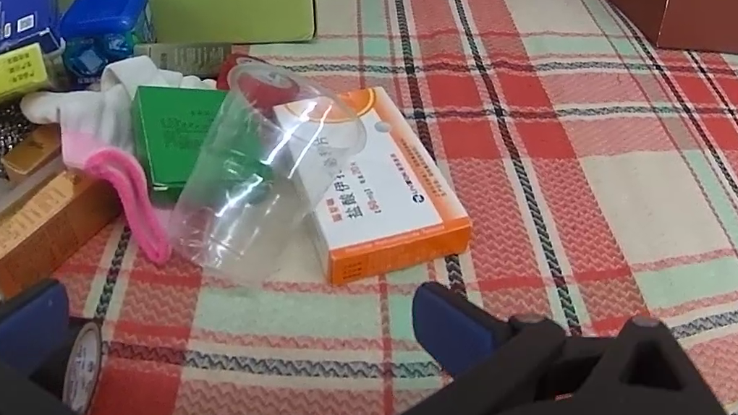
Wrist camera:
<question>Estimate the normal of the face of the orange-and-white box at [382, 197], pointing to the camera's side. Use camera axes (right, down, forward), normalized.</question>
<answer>x=0.05, y=-0.70, z=-0.72</answer>
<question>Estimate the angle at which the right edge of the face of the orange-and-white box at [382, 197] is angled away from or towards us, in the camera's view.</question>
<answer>5 degrees away.</answer>
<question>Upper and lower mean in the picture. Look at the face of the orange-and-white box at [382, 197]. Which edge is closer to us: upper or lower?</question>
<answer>Lower.</answer>
